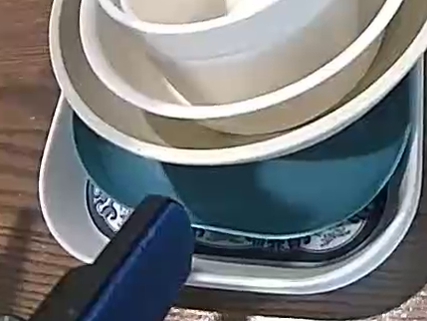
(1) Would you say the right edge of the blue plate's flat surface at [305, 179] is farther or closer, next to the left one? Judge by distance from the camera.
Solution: closer
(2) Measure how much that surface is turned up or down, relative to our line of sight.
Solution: up by 17°
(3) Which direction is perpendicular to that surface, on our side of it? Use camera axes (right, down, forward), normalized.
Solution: (-0.33, -0.32, -0.89)
